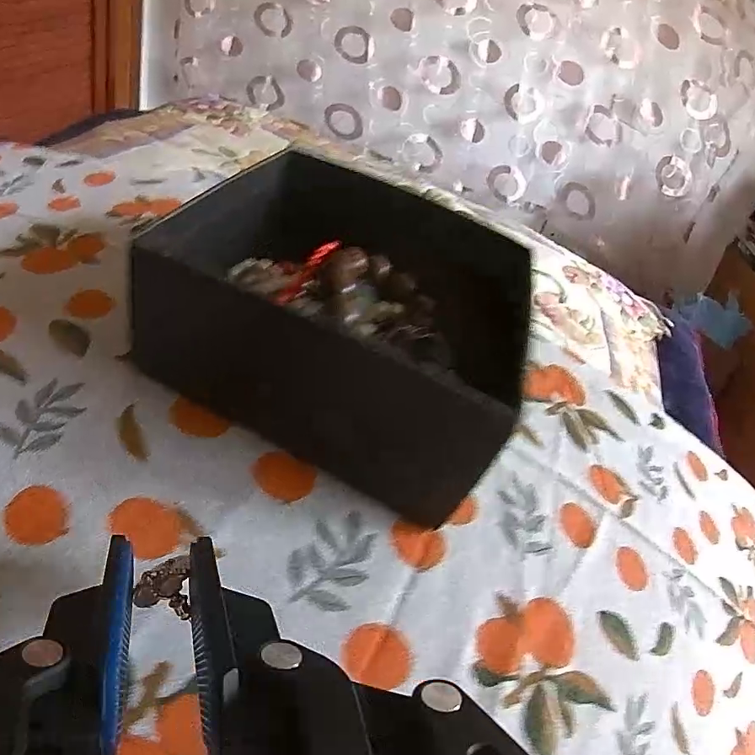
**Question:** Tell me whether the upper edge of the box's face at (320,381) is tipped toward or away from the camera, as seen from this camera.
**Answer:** toward

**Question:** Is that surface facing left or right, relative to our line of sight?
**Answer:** left

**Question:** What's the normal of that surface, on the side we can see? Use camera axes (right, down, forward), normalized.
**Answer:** x=-0.31, y=0.56, z=-0.77

